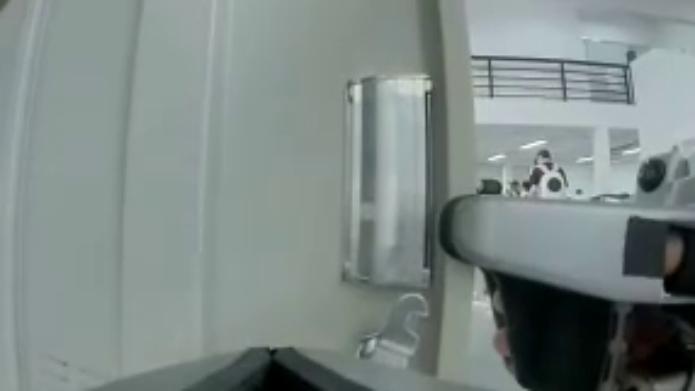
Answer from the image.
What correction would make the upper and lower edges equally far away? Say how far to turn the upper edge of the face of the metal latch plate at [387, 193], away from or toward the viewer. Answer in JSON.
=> {"turn": "toward", "degrees": 2}
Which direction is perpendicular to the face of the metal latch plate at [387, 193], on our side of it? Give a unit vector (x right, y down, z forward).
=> (-0.18, -0.03, -0.98)
